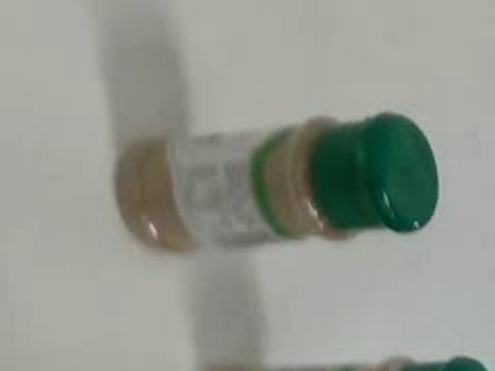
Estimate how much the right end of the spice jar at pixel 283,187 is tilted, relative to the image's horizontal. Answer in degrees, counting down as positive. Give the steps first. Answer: Ends: right 436,168; left 119,207
Result: -7
